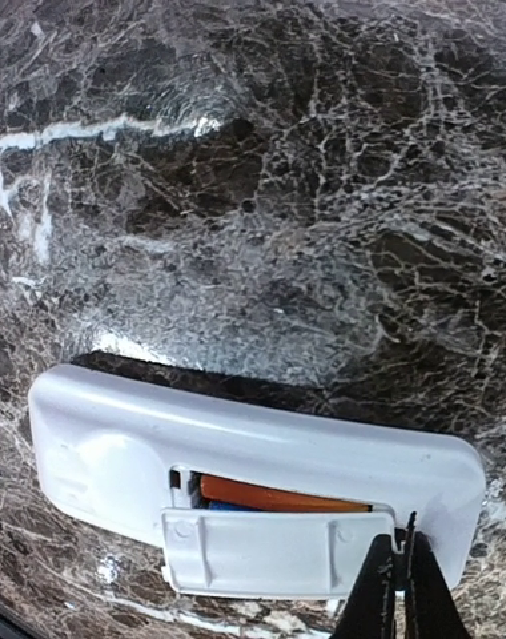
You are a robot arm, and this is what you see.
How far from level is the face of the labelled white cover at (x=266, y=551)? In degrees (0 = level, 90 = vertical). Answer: 17°
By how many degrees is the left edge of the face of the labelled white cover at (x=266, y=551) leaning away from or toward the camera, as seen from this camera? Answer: 11° away
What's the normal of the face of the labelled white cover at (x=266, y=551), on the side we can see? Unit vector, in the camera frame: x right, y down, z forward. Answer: (-0.21, -0.11, -0.97)
